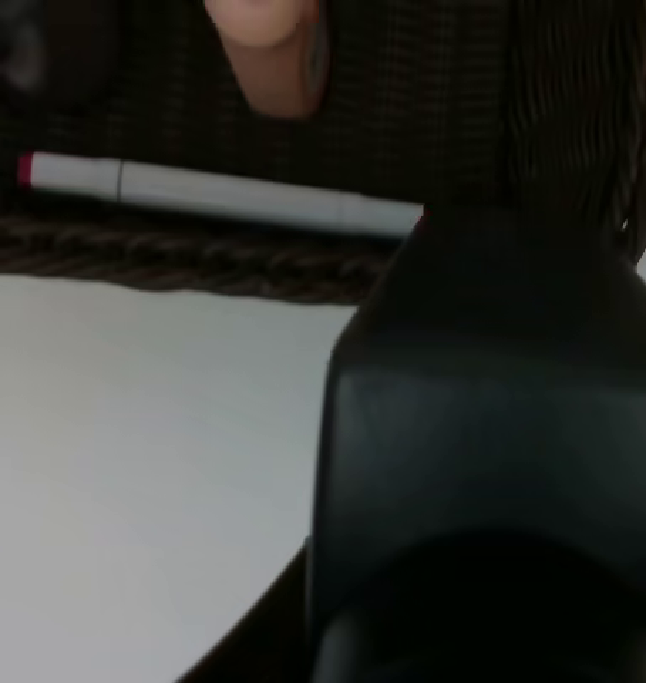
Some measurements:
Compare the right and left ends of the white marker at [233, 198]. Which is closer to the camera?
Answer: Right
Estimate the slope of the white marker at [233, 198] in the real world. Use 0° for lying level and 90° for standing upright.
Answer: 2 degrees
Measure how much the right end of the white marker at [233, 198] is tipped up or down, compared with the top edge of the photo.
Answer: Down by 8 degrees
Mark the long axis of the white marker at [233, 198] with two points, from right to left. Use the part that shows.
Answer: [421, 225] and [19, 166]
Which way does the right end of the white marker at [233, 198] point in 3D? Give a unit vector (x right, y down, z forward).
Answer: [0.99, 0.13, -0.09]
